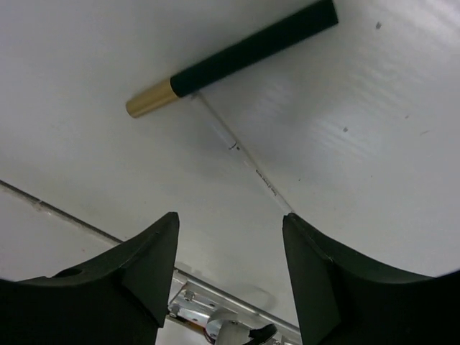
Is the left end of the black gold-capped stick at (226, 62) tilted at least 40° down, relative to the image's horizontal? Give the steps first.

Ends: left (127, 112); right (335, 8)
Result: No

